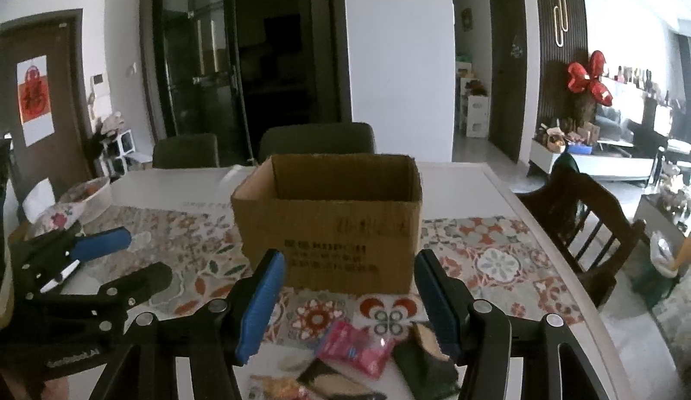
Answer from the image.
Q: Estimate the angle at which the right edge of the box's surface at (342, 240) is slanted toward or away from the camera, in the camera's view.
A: 12° toward
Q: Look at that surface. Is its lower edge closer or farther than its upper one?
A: farther
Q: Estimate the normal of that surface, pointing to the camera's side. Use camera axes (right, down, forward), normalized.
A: [-0.16, 0.51, -0.84]
